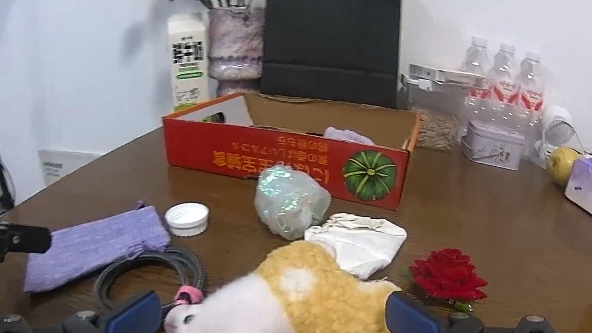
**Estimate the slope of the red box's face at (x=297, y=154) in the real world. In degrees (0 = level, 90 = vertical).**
88 degrees

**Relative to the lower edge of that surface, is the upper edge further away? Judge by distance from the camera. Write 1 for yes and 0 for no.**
0

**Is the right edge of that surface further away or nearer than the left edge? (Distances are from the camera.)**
Nearer

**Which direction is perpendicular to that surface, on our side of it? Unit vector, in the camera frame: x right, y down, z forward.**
[-0.37, 0.37, -0.85]

